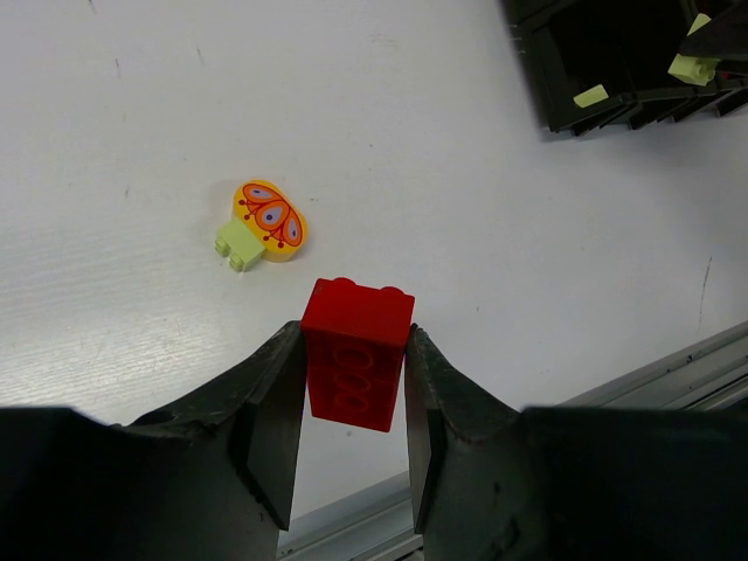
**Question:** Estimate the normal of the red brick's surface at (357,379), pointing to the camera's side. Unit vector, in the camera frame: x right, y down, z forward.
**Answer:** x=-0.17, y=0.74, z=-0.65

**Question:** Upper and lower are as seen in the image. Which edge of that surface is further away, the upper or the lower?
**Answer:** lower

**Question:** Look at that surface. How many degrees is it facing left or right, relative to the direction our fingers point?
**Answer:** 9 degrees left

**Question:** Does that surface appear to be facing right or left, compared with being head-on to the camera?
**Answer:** left

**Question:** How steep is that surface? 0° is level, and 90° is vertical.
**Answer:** 65 degrees

